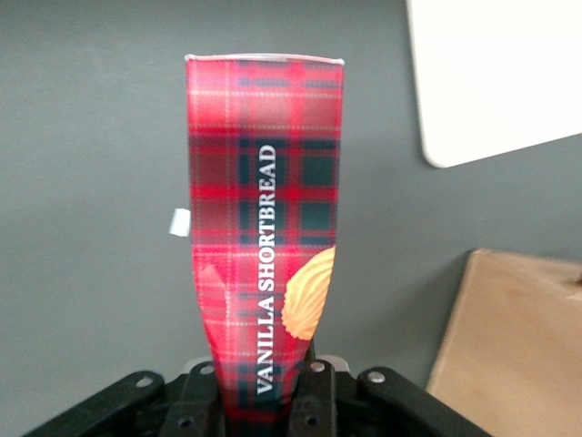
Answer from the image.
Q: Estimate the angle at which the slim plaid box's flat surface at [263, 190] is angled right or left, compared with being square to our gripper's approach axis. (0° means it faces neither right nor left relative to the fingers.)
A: right by 2 degrees
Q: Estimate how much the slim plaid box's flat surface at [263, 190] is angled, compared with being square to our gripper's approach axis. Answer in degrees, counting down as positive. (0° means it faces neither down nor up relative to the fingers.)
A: 0
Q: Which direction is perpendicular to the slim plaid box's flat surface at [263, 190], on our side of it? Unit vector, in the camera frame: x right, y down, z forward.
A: [0.03, 0.15, -0.99]
